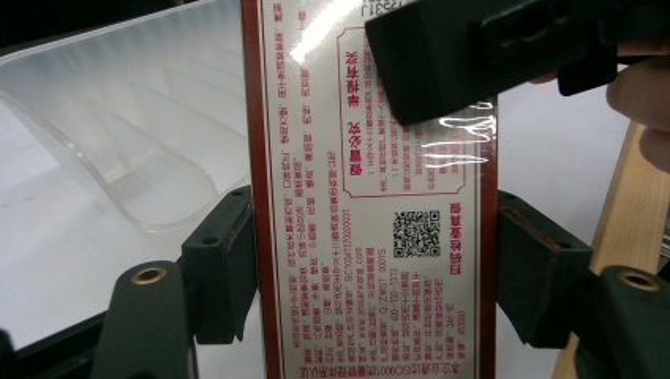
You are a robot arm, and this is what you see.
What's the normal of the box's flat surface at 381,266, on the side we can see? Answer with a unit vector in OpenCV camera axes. (-0.02, 0.13, -0.99)
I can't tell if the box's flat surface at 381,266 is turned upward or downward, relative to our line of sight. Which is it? Down.
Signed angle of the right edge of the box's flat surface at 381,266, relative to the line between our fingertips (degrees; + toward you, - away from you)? 1
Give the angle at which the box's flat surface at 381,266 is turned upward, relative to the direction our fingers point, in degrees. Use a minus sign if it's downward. 10
